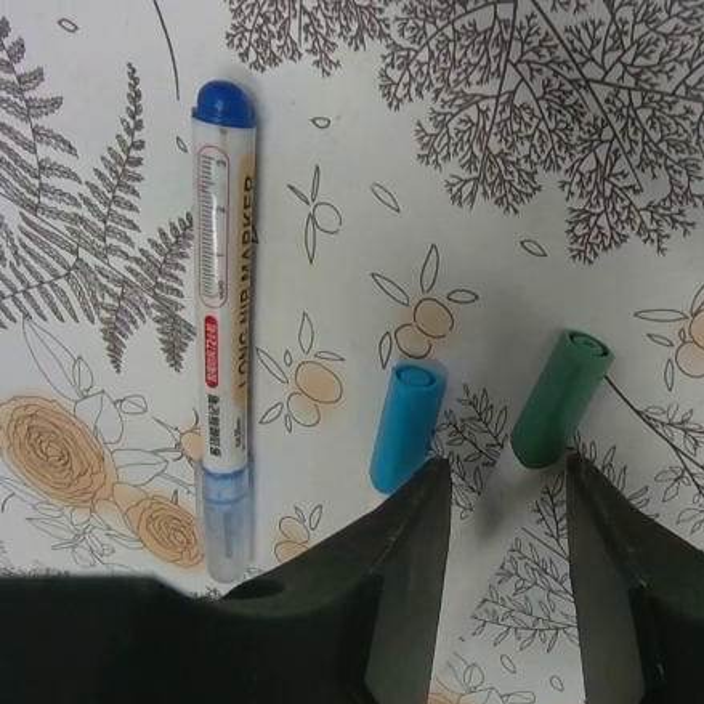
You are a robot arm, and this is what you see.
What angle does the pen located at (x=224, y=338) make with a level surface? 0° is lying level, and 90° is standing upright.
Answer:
0°
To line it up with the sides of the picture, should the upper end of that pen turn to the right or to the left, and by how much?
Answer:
Turn it 1° to the right
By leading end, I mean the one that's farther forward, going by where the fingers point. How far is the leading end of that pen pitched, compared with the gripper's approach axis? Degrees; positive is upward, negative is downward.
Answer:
69
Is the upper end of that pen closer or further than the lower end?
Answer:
Closer
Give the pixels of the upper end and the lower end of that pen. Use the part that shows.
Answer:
(x=222, y=81) and (x=227, y=582)
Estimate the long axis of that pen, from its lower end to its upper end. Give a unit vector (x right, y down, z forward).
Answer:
x=0.09, y=-0.88, z=-0.47
